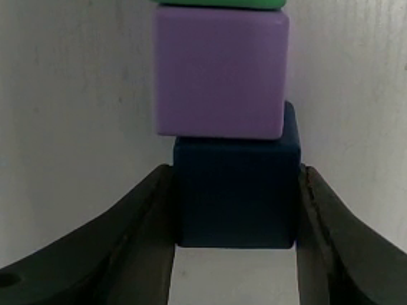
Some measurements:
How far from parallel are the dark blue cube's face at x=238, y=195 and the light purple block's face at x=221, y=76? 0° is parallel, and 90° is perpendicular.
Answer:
2°
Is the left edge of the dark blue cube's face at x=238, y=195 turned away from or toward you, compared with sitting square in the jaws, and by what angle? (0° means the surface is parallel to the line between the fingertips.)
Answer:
toward by 2°
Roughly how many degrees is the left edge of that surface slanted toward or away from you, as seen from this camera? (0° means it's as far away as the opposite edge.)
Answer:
away by 1°
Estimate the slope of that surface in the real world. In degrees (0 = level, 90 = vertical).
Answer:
1°
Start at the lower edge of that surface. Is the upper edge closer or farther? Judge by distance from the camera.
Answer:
closer
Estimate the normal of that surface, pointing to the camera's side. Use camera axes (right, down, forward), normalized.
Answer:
[-0.07, 0.46, -0.88]
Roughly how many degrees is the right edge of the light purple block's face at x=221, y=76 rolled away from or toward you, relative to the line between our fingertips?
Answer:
away by 2°
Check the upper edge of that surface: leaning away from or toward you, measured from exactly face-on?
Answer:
toward
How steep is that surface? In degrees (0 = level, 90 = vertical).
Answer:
1°
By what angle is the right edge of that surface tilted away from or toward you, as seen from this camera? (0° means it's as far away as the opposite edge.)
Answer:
toward by 3°
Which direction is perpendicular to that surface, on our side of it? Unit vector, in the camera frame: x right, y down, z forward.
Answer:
[-0.07, 0.43, -0.90]
